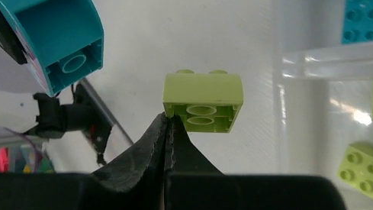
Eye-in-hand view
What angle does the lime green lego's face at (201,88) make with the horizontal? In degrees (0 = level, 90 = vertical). 53 deg
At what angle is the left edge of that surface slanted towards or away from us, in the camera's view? 1 deg away from us
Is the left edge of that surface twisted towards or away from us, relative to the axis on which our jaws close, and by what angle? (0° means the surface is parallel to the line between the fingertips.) 4 deg away from us
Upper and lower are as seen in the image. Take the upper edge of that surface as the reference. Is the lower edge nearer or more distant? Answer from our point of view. nearer
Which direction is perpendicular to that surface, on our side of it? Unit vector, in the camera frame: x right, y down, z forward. (-0.06, -0.42, -0.90)
